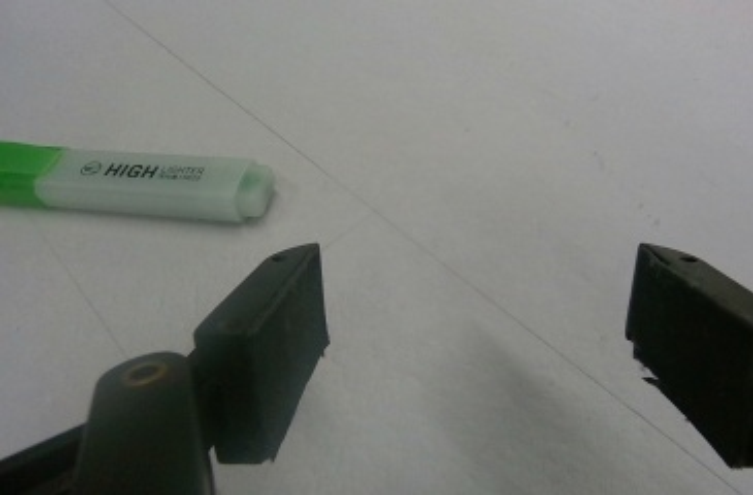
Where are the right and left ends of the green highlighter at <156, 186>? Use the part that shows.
<273, 196> and <0, 173>

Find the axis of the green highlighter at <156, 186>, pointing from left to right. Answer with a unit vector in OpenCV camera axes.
(0.98, 0.09, -0.17)

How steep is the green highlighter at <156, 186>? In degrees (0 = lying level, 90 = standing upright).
1°

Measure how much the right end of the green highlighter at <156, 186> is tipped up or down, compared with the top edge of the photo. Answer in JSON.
{"direction": "down", "degrees": 5}

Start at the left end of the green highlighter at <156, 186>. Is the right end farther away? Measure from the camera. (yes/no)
no

